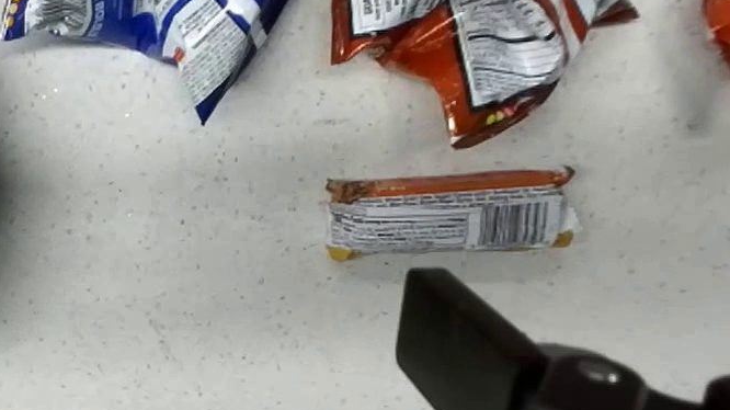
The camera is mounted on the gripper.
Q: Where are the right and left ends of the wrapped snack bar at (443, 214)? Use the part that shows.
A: (576, 208) and (325, 220)
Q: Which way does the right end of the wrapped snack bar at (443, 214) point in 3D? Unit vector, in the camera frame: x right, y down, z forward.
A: (0.96, -0.05, 0.28)
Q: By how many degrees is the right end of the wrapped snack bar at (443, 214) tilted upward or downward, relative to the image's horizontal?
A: 3 degrees up
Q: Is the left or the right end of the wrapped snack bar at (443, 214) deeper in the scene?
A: right
